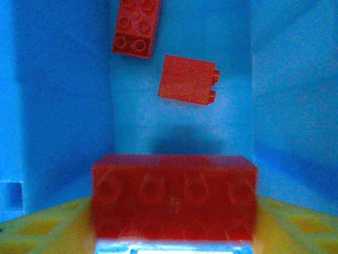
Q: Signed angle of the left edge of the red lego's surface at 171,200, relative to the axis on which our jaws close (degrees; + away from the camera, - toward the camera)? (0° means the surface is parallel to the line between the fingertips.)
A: 1
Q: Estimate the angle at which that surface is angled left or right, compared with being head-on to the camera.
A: Left by 1°.
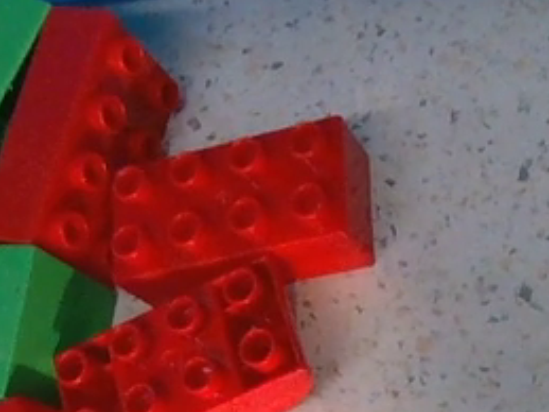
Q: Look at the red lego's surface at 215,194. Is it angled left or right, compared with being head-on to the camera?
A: Left.
